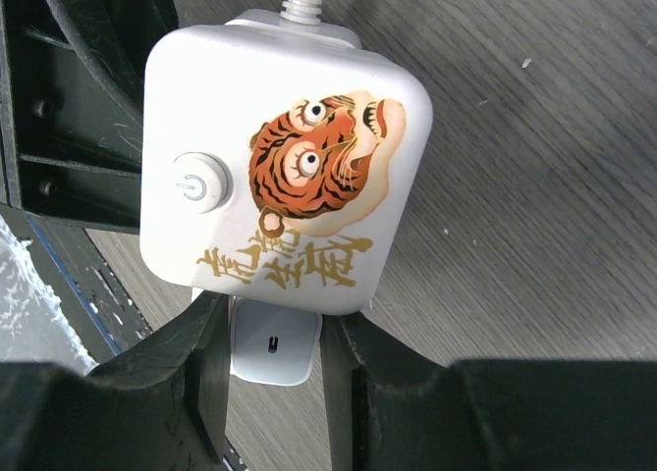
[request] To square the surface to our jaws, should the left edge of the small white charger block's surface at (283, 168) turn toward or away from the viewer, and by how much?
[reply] turn it toward the viewer by 7°
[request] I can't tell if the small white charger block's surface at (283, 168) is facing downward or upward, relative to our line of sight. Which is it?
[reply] down
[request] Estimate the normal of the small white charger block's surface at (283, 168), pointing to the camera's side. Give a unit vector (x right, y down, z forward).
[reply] (-0.02, 0.39, -0.92)
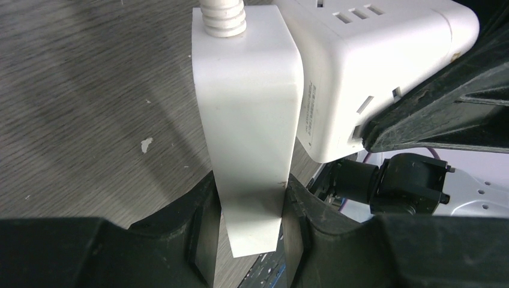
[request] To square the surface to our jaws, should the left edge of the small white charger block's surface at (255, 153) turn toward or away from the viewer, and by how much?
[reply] turn it away from the viewer by 4°
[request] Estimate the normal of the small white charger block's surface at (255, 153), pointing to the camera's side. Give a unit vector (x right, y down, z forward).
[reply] (0.08, 0.77, -0.64)
